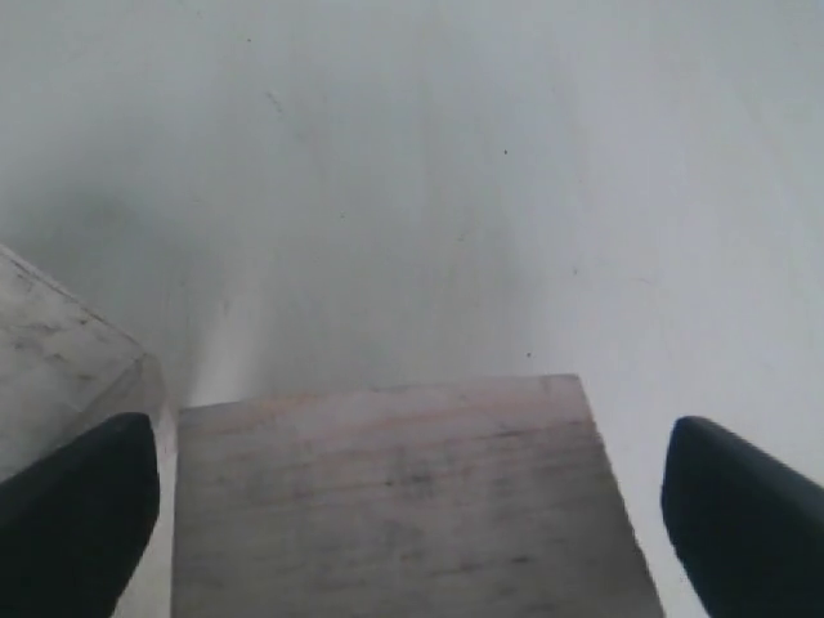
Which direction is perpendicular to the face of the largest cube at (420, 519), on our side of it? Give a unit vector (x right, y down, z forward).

(0.15, -0.53, -0.84)

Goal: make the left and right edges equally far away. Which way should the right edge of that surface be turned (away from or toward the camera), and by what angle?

turn it toward the camera by 9 degrees

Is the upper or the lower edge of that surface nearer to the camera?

lower

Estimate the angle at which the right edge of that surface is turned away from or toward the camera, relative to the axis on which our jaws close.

away by 7 degrees

